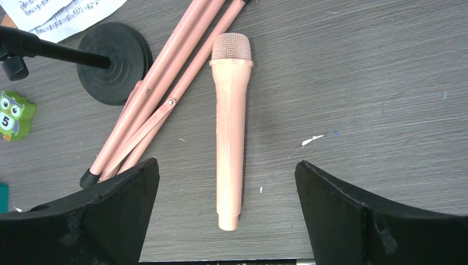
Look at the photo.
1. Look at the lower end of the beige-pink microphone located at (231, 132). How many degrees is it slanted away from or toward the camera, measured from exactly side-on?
Away by 13°
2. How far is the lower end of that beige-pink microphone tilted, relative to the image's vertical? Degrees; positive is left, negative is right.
1
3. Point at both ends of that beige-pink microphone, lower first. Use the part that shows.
(228, 230) and (233, 33)
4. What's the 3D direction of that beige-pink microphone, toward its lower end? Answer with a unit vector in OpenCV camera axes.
(-0.03, 0.98, 0.19)
